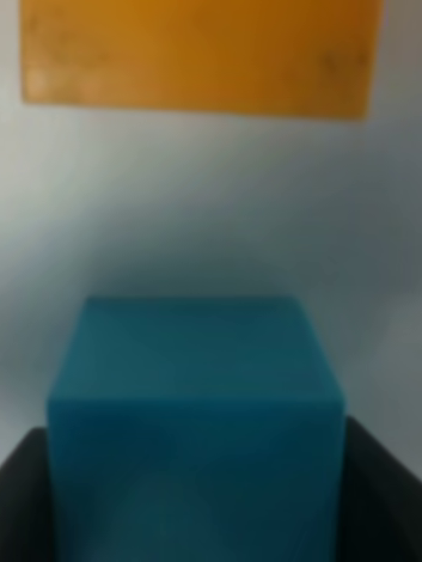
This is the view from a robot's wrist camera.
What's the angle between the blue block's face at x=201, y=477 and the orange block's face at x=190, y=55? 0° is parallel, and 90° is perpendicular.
2°.
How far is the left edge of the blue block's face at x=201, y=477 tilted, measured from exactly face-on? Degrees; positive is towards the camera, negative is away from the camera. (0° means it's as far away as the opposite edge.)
3
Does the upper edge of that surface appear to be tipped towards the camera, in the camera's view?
Yes.
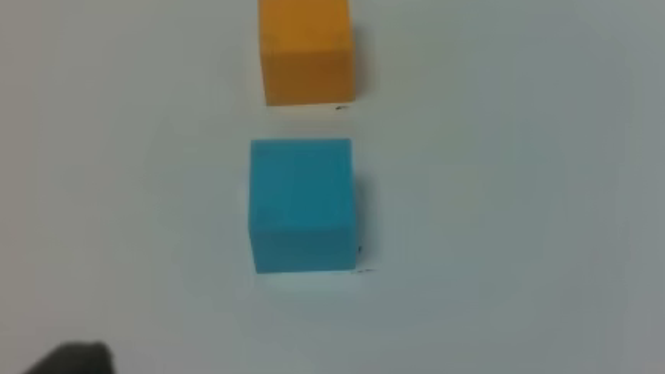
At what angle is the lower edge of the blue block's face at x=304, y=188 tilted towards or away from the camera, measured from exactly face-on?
Towards by 27°.
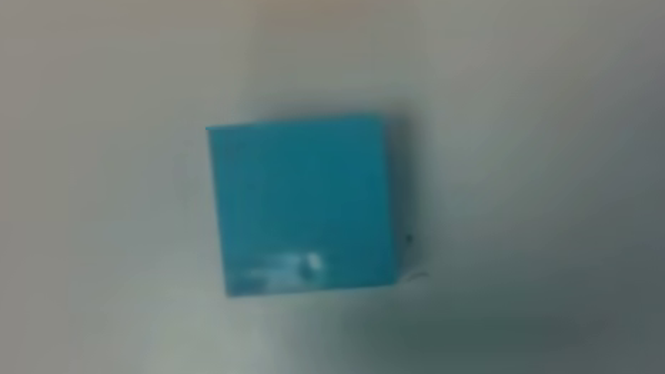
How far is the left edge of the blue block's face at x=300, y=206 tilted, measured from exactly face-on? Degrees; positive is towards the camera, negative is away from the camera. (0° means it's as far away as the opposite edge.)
-6
